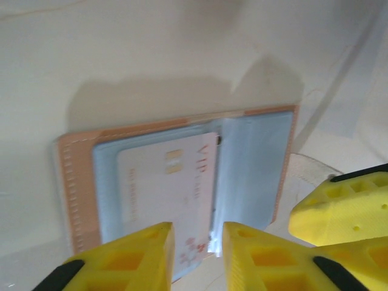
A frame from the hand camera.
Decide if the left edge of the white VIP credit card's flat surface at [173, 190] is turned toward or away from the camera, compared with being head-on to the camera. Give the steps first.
Normal (right, down, forward): [0.62, 0.33, -0.72]
Result: Toward
